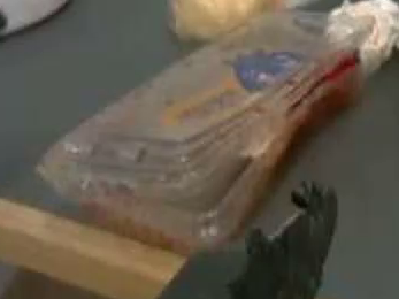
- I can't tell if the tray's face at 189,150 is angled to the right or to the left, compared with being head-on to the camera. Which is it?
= left
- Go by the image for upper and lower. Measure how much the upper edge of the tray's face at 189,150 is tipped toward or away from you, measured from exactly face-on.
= away by 51°
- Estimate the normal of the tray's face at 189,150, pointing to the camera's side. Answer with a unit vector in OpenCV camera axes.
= x=-0.23, y=-0.76, z=-0.61
